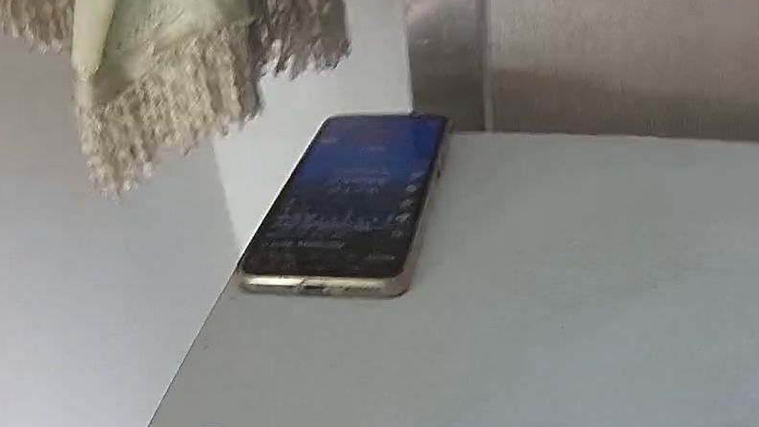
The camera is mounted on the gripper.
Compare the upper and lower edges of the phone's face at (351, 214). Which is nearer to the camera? The lower edge
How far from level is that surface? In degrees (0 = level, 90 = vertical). 1°
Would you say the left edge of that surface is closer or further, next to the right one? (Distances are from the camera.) Further
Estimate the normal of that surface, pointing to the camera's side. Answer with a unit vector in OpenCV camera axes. x=-0.11, y=-0.84, z=-0.53
